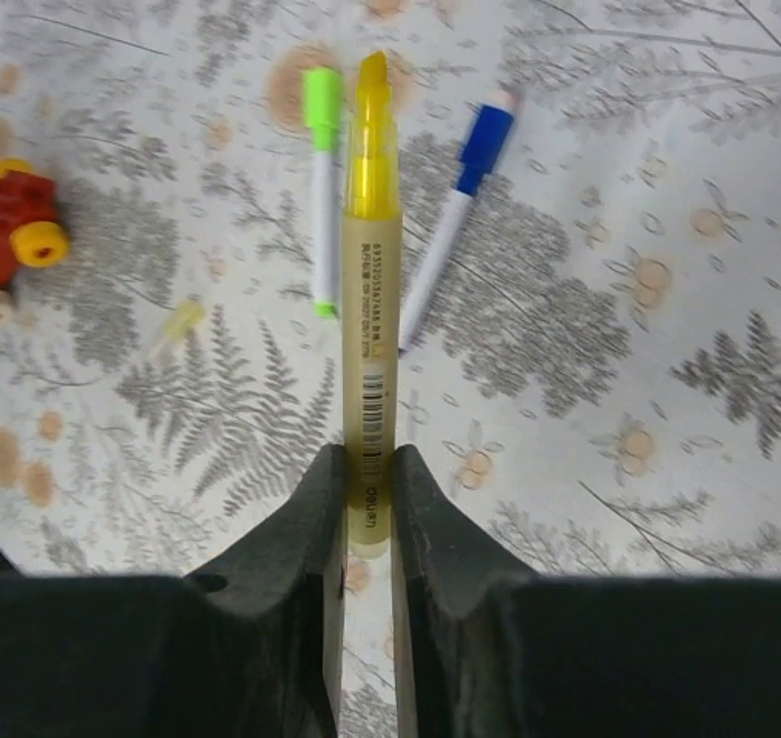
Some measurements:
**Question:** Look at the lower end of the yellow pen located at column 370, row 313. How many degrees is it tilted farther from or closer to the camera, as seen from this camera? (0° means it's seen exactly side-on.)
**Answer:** 24° farther

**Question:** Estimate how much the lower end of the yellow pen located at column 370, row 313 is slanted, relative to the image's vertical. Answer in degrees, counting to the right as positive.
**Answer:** -1

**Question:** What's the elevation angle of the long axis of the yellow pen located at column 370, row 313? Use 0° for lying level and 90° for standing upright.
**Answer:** 21°

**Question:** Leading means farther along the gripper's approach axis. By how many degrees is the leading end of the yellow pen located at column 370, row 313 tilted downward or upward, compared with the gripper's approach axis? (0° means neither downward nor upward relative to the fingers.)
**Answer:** 66° up

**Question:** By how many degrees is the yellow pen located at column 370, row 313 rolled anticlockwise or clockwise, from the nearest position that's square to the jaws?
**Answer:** 2° clockwise

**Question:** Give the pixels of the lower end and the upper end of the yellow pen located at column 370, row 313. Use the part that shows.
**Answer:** column 365, row 557 and column 376, row 52

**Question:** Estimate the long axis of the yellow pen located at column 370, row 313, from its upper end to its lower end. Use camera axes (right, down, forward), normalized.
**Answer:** [-0.03, 0.90, 0.43]

